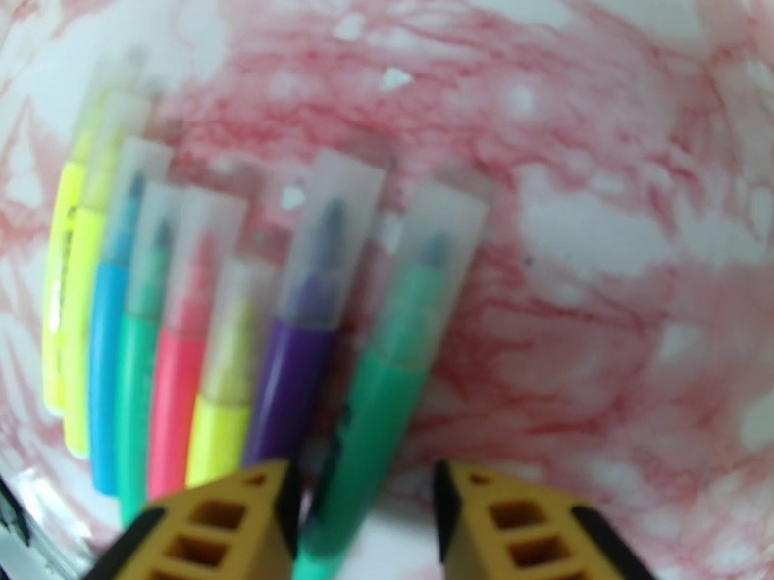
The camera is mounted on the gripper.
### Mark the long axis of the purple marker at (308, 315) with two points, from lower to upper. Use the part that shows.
(266, 471) and (357, 157)

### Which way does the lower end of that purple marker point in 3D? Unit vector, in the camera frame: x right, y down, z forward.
x=-0.29, y=0.96, z=-0.01

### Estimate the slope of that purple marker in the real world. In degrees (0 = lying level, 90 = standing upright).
11 degrees

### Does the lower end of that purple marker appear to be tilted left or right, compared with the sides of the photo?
left

